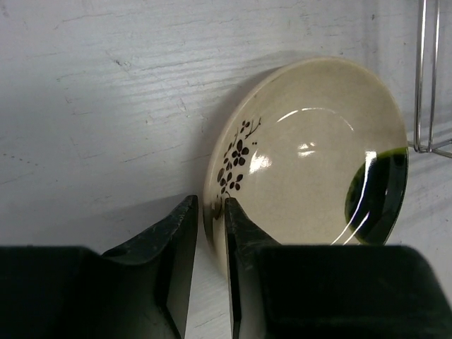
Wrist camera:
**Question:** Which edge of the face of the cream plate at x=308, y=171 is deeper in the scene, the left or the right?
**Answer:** The right edge.

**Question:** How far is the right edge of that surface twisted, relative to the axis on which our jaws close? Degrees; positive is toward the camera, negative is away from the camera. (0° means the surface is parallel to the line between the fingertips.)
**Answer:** -22

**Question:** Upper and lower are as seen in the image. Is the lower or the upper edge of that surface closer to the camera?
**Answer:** The upper edge.

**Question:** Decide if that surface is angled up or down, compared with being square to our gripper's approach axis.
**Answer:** Up.

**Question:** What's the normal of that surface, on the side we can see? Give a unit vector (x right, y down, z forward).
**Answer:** [0.39, 0.20, -0.90]

